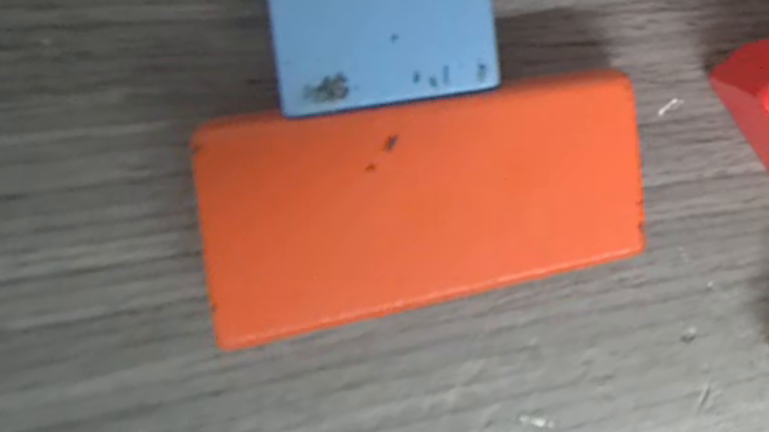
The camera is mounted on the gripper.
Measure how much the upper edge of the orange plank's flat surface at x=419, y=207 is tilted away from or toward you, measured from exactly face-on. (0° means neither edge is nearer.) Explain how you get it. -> Normal (right, down, forward): [0.01, 0.22, -0.97]
Result: Toward me by 13 degrees
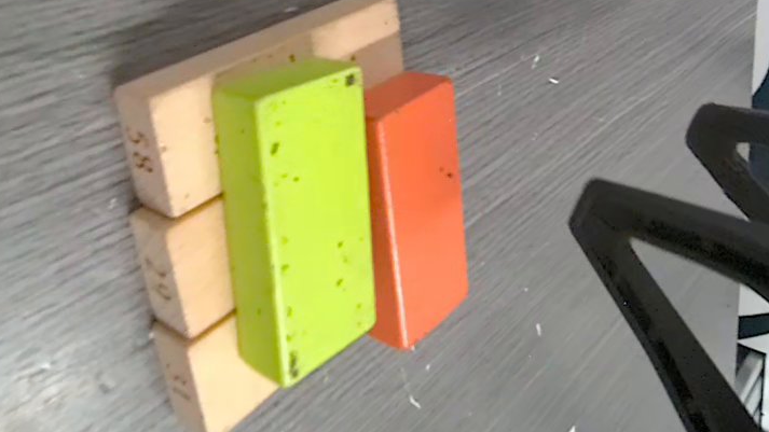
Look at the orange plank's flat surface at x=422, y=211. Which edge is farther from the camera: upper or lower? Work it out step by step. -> Normal (right, down, forward): [0.77, 0.20, -0.60]
Result: The lower edge
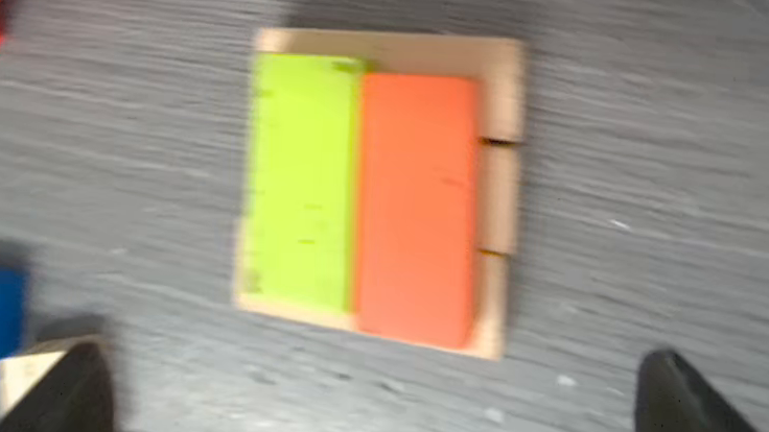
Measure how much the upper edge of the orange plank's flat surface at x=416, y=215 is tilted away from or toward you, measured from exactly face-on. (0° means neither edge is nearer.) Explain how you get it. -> Normal (right, down, forward): [-0.31, 0.21, -0.93]
Result: Toward me by 13 degrees
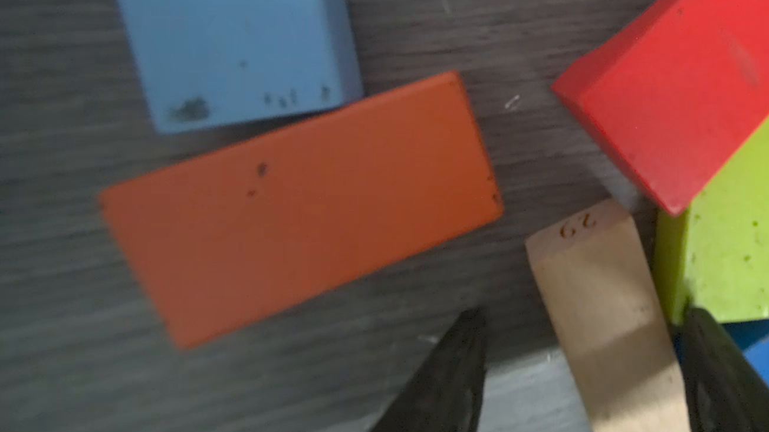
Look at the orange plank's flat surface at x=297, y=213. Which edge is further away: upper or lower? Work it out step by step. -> Normal (right, down, forward): [-0.19, 0.36, -0.91]
Result: The lower edge
